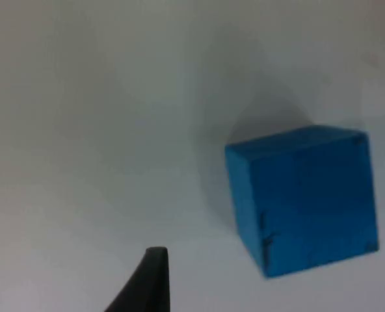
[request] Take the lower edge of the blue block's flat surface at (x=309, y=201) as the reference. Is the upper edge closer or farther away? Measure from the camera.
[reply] closer
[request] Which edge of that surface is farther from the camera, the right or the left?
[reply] the right edge
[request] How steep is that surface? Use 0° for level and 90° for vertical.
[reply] 1°
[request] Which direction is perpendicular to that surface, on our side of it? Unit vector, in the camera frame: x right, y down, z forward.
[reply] x=0.08, y=0.10, z=-0.99
